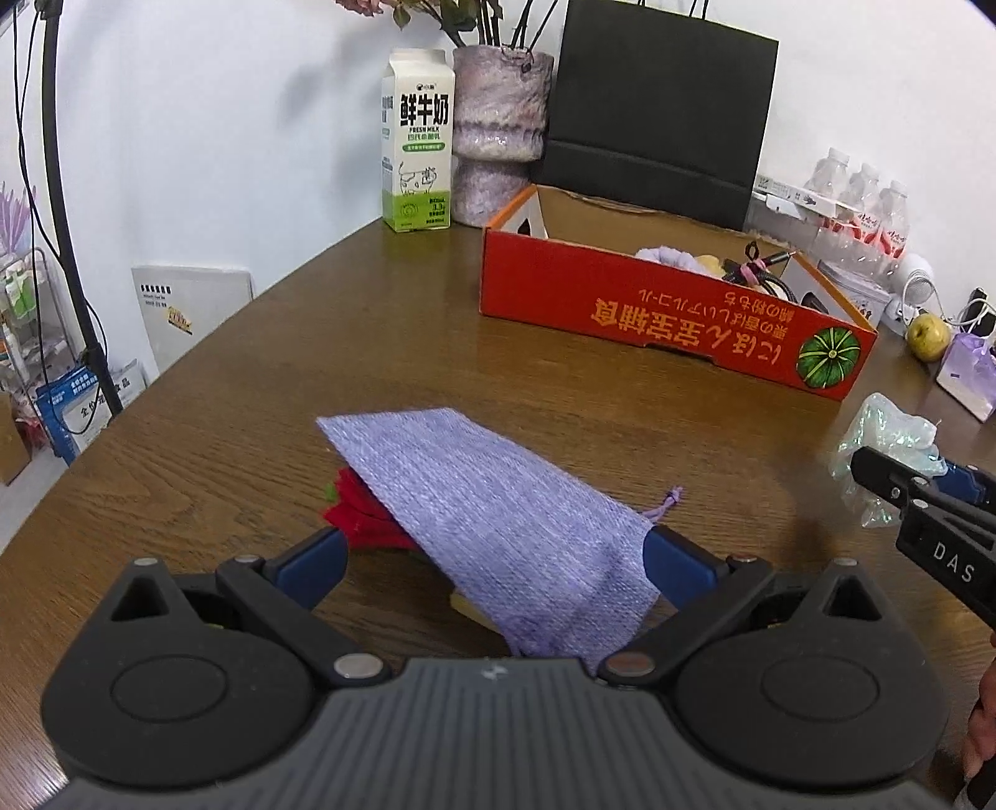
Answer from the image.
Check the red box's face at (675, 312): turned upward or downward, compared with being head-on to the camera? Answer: Down
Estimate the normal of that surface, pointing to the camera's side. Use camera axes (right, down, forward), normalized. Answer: (-0.23, 0.61, -0.76)
